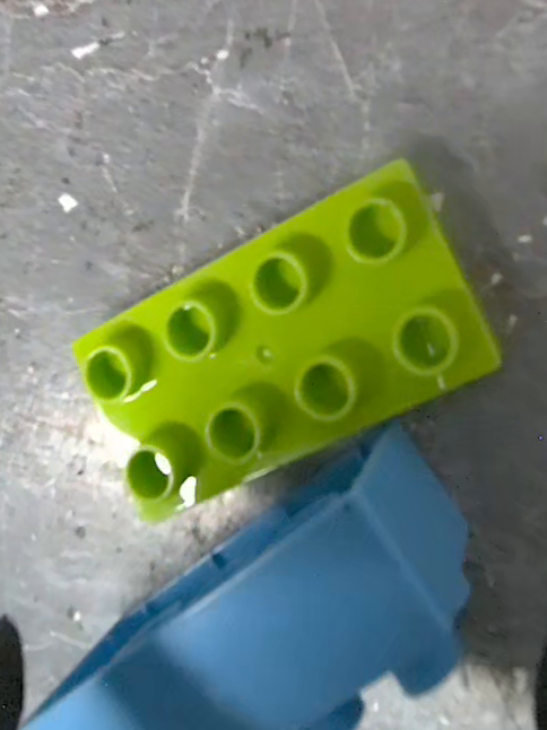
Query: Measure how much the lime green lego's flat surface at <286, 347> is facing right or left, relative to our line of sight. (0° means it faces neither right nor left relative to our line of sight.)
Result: left by 18°
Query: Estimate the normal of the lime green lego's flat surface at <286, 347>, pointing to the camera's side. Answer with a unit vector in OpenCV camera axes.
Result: x=-0.32, y=0.18, z=-0.93
